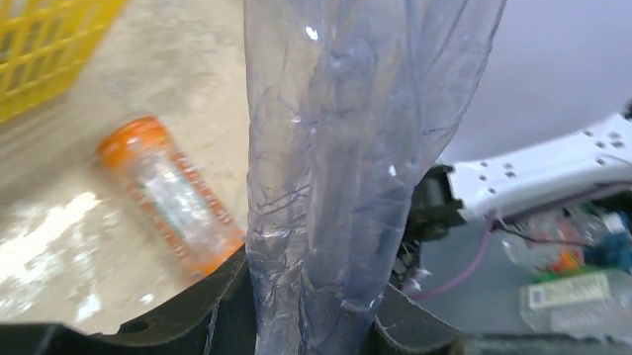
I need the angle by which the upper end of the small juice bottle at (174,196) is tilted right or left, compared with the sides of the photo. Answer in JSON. {"direction": "left", "degrees": 40}
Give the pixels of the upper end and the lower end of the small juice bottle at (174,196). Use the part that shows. (118,128) and (227,260)
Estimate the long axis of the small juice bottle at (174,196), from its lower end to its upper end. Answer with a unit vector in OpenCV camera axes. [-0.60, -0.79, -0.11]
